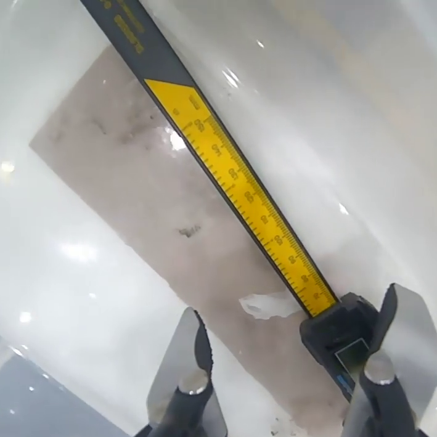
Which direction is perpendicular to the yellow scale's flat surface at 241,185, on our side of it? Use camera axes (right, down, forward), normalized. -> (-0.06, -0.03, -1.00)
